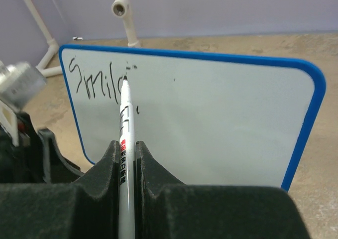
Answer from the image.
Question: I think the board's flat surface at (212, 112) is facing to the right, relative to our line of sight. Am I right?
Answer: No.

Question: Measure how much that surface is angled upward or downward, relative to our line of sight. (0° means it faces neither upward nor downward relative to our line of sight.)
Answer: 26 deg down.

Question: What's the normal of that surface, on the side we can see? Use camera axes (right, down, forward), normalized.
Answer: x=-0.45, y=0.45, z=-0.77

